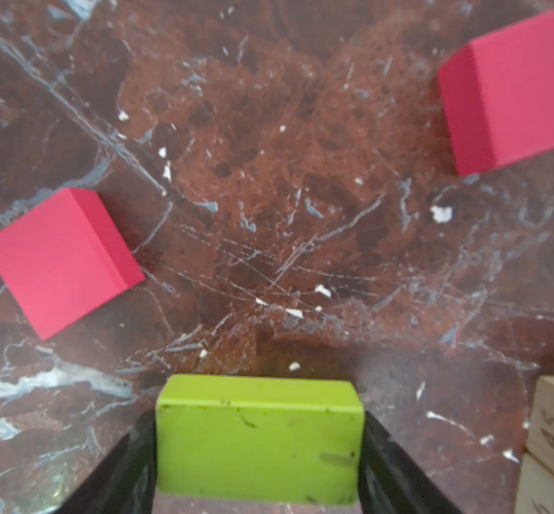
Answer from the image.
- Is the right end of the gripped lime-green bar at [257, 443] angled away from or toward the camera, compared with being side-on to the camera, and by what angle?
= 2 deg away from the camera
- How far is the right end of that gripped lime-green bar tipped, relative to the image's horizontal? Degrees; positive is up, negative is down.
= -5
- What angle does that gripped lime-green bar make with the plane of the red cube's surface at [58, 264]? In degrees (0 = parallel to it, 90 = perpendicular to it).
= 0 deg
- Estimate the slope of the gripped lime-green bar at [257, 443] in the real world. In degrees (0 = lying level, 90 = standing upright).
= 0 deg
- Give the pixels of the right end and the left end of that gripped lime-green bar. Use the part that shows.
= [367, 453] and [150, 432]
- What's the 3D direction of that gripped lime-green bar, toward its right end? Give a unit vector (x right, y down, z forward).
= [1.00, 0.07, 0.05]
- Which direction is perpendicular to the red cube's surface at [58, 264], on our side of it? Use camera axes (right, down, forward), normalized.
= [0.04, 0.13, -0.99]
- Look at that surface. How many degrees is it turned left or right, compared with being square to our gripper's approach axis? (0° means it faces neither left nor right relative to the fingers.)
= 3 deg left
